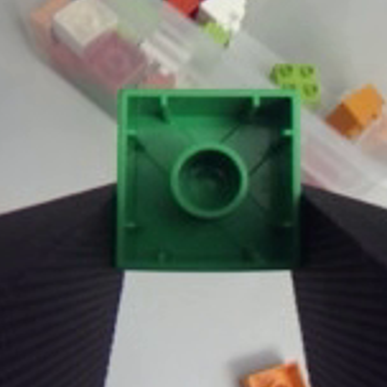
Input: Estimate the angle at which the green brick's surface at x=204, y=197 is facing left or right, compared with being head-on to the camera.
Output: right by 4 degrees
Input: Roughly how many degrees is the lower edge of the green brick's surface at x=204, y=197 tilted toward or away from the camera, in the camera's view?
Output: toward the camera by 11 degrees
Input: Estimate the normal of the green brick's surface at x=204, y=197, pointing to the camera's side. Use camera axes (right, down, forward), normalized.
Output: x=0.04, y=-0.20, z=-0.98
